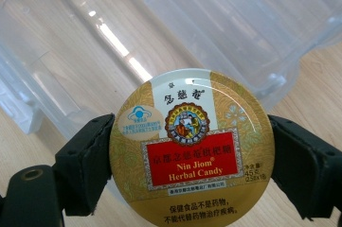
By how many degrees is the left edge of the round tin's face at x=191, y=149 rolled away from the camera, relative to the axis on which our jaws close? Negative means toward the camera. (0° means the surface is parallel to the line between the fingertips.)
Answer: 0
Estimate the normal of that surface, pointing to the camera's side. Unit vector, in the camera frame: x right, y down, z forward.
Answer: (0.01, 0.02, -1.00)
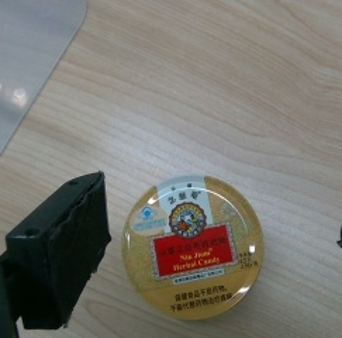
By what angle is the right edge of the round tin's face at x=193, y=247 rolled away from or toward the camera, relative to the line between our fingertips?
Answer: 1° away
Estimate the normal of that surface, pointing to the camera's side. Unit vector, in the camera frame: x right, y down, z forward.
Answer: (-0.06, -0.25, -0.97)
